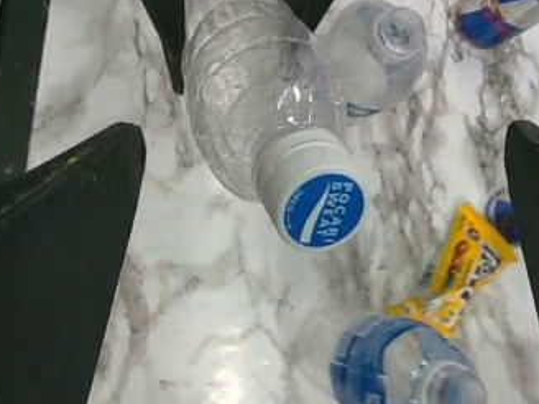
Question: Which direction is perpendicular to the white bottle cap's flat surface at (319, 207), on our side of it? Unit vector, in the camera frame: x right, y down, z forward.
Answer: [0.24, 0.65, -0.72]

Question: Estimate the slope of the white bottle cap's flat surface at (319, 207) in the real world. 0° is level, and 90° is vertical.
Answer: 45°

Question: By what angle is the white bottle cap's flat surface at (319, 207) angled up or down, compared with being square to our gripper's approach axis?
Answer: up by 20°

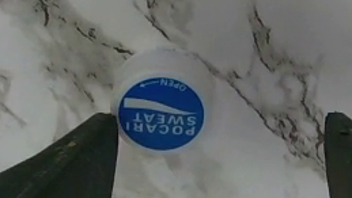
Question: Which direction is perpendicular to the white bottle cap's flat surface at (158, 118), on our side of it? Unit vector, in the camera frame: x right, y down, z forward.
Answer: [0.01, 0.53, -0.85]

